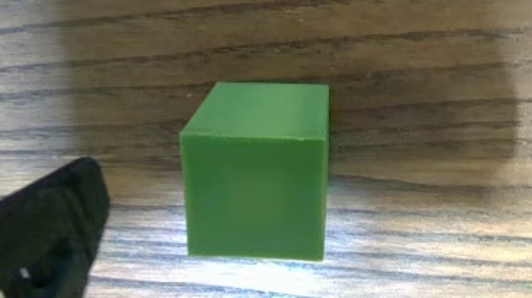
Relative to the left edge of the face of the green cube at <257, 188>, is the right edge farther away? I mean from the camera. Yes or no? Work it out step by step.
Normal (right, down, forward): [-0.13, 0.43, -0.89]
Result: No

